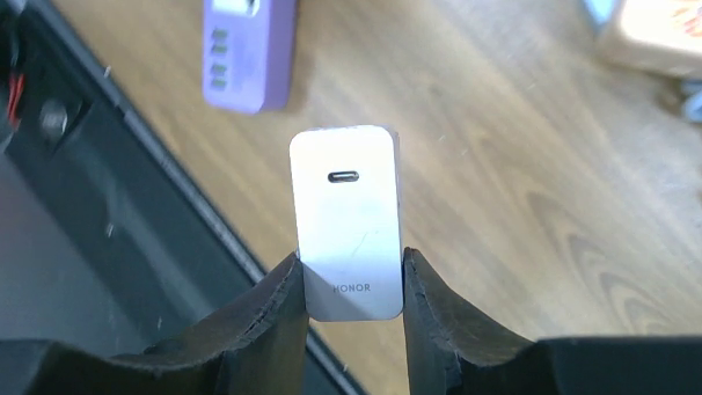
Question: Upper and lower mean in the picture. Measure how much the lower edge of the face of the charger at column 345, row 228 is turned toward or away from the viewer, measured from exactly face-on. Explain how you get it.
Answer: Normal (right, down, forward): x=-0.10, y=0.17, z=-0.98
Result: 14 deg away.

